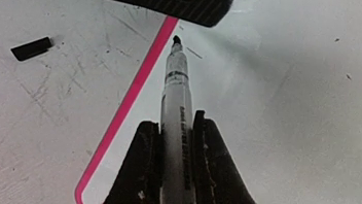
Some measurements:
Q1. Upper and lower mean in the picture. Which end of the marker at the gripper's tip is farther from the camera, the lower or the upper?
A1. Upper

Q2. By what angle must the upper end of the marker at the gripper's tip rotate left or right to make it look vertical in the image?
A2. Turn it 1° left

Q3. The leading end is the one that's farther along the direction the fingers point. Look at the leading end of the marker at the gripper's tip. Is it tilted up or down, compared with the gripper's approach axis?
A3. Down

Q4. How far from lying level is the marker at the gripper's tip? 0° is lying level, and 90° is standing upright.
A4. 31°

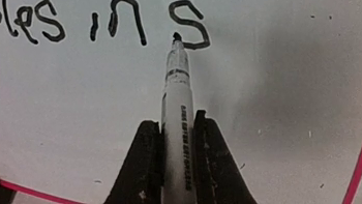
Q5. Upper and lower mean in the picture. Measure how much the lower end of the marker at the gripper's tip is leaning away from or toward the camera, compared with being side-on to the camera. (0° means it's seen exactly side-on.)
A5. 60° toward

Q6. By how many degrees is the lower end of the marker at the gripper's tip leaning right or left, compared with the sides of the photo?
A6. 0°

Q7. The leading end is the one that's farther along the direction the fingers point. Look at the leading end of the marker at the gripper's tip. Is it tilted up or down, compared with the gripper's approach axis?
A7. Down

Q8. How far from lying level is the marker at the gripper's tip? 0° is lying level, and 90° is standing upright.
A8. 31°

